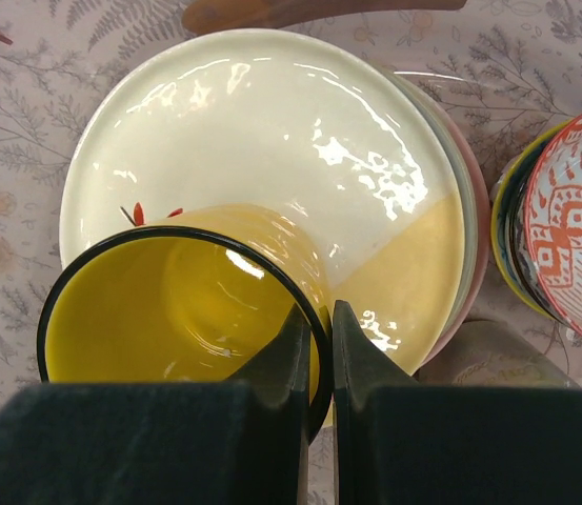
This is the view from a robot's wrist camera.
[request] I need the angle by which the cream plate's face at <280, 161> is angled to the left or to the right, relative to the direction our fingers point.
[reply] 6° to the left
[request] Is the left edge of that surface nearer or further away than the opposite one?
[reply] Further away
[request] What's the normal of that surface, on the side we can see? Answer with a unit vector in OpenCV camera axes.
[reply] (-0.17, 0.17, -0.97)
